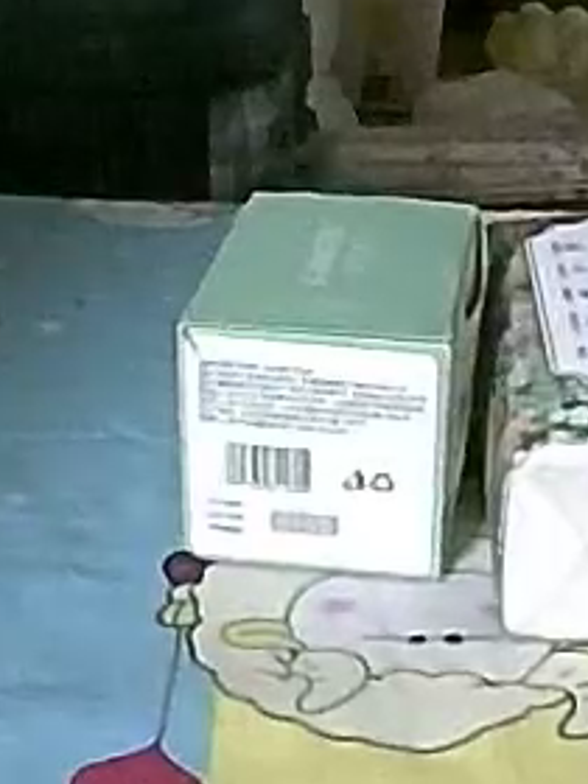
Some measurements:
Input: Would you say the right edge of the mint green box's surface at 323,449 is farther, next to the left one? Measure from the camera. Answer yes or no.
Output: No.
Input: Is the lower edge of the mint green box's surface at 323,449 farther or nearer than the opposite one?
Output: Farther.
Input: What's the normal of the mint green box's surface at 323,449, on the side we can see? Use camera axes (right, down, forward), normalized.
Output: (-0.18, 0.45, -0.88)
